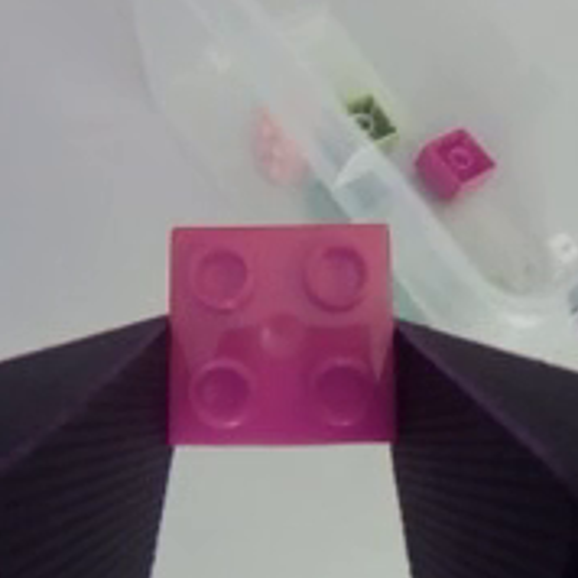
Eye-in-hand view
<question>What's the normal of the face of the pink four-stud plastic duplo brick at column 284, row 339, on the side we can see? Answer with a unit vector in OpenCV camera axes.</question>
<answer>[-0.02, -0.12, -0.99]</answer>
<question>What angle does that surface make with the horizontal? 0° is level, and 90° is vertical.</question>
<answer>19 deg</answer>
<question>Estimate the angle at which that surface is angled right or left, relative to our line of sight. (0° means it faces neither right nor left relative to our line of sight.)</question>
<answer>Left by 1 deg</answer>
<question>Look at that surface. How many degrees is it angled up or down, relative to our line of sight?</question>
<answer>Up by 3 deg</answer>
